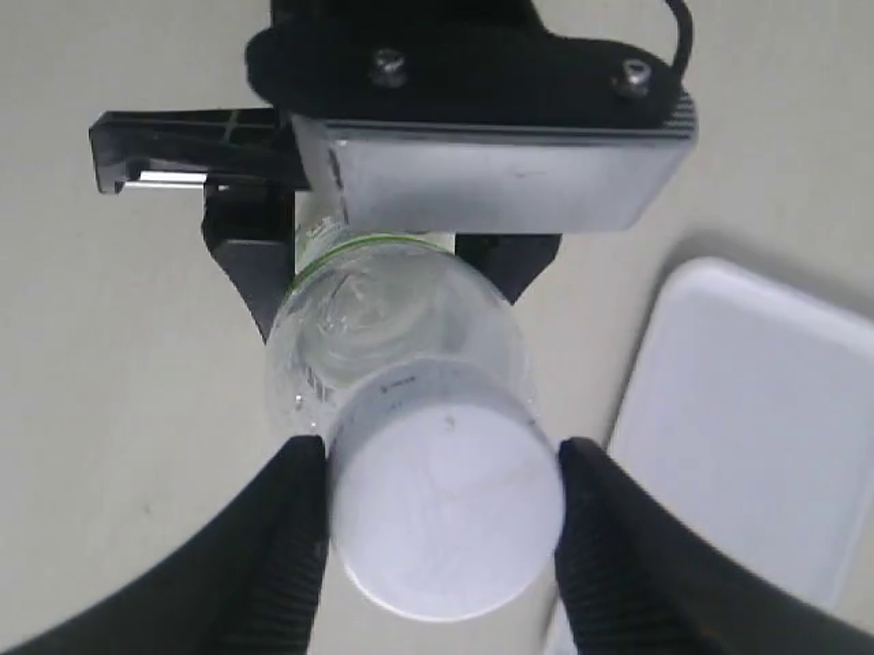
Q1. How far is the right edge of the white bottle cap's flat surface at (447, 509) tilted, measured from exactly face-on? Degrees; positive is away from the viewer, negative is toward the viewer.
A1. 7

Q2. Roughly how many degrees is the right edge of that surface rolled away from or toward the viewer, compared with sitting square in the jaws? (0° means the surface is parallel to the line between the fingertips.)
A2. 5° away

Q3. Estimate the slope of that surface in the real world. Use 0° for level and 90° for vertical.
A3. 11°

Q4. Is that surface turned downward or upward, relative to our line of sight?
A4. Down

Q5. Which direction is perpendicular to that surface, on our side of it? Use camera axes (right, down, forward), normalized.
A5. (0.10, 0.18, -0.98)

